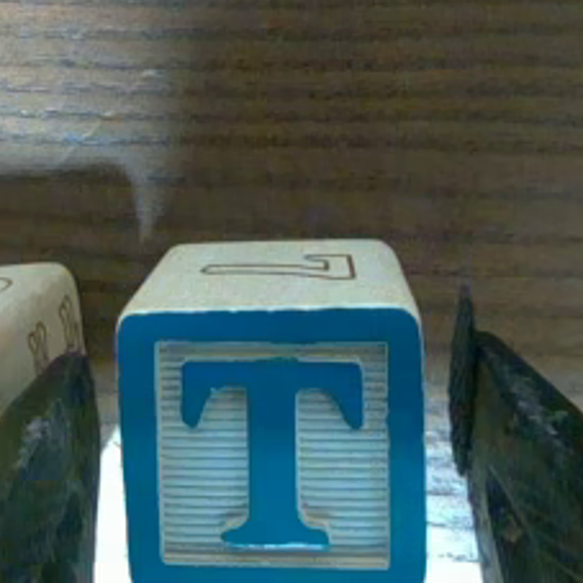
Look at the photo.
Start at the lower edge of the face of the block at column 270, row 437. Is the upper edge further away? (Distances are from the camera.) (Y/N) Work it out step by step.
Normal (right, down, forward): (-0.03, 0.25, -0.97)
Result: N
